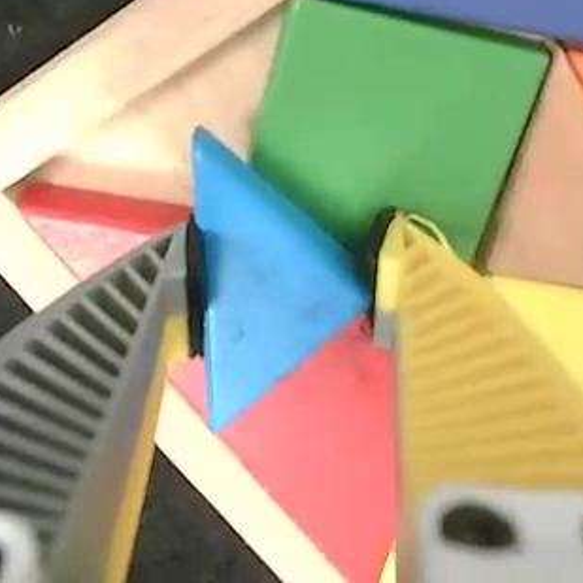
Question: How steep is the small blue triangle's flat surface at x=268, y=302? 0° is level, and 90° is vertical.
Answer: 7°.

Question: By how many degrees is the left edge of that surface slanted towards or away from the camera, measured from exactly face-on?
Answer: 4° away from the camera.

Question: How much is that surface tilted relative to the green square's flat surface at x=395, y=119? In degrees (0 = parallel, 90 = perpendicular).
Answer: 8°.

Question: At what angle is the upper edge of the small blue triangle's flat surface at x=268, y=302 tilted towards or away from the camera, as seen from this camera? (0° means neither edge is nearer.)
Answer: 26° towards the camera.

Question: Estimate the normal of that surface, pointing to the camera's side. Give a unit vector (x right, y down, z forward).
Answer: (-0.03, 0.43, -0.90)

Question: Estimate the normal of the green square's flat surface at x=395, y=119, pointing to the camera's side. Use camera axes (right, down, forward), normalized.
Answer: (0.00, 0.55, -0.84)

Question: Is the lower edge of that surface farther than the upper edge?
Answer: Yes.

